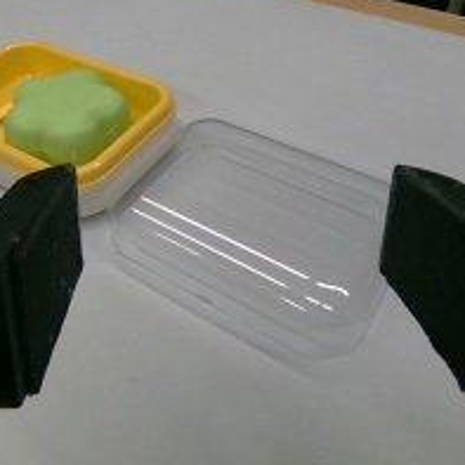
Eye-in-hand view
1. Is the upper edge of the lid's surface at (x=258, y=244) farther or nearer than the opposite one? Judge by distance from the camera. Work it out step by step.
Normal (right, down, forward): [0.03, -0.64, -0.77]
Result: farther
